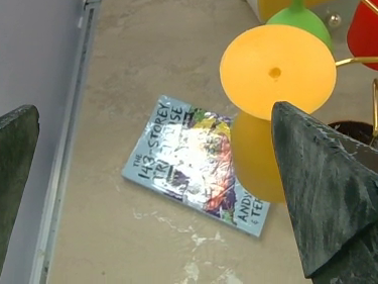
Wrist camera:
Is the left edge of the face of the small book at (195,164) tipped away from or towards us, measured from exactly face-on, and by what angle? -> 9 degrees away.
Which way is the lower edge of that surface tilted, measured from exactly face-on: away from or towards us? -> Towards.
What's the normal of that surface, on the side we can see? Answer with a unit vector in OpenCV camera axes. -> x=-0.16, y=-0.38, z=-0.91
